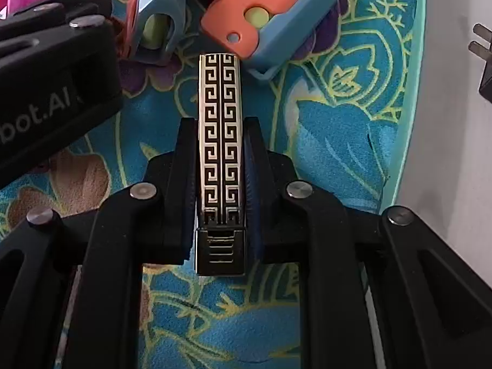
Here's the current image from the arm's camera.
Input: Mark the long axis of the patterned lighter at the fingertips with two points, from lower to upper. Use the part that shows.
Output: (x=221, y=275) and (x=220, y=53)
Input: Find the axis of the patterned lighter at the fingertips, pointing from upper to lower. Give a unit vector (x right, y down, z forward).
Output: (0.02, 1.00, -0.08)
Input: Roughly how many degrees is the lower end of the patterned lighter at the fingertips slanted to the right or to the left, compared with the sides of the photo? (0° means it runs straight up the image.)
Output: 0°
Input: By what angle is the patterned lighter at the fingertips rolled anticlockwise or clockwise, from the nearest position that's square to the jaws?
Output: 0°
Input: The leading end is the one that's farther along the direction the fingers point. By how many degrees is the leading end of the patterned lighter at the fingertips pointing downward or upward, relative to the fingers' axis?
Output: Up by 46°
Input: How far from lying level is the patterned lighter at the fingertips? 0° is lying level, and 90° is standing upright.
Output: 1°
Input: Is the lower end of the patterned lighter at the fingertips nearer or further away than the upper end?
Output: Nearer
